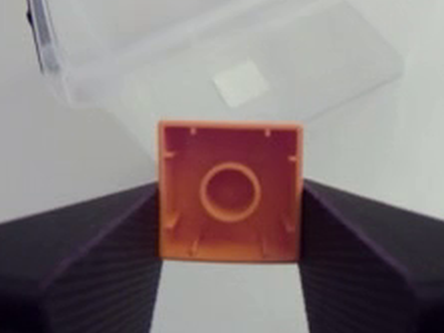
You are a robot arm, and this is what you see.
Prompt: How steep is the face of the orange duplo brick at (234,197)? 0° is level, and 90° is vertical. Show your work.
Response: Normal (right, down, forward): (-0.02, 0.08, -1.00)
Up: (-0.15, -0.43, -0.89)
Result: 31 degrees

